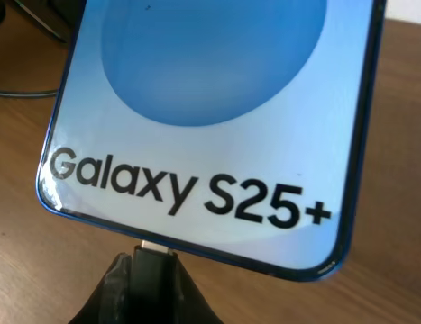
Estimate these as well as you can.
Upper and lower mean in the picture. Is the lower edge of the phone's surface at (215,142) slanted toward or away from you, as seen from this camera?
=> toward
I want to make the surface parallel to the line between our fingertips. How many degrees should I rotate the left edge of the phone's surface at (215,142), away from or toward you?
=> turn it 14 deg toward me
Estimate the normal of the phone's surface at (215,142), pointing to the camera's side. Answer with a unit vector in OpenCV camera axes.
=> x=-0.05, y=-0.17, z=-0.98
